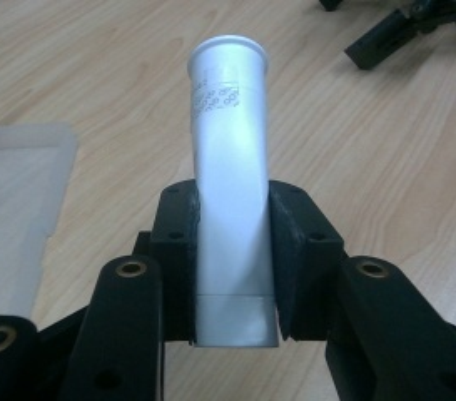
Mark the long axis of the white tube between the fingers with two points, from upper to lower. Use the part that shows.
(231, 35) and (235, 347)
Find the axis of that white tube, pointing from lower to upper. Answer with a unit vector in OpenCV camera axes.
x=-0.01, y=-0.96, z=0.27
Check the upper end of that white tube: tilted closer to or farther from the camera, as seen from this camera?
Farther from the camera
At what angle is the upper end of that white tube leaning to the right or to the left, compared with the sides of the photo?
To the left by 1 degree
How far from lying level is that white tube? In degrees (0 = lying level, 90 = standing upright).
18 degrees
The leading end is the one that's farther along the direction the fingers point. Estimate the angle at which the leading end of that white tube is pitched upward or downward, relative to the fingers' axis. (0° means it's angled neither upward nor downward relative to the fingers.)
Upward by 56 degrees
